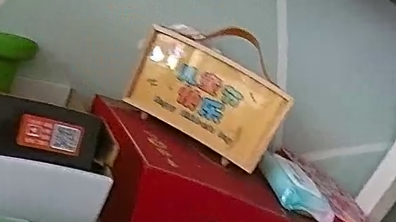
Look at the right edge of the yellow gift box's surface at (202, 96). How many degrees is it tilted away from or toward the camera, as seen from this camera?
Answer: Toward the camera by 11 deg
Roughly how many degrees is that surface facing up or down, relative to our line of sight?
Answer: Down by 2 deg
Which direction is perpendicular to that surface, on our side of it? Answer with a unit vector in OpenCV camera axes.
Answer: [-0.20, 0.07, -0.98]
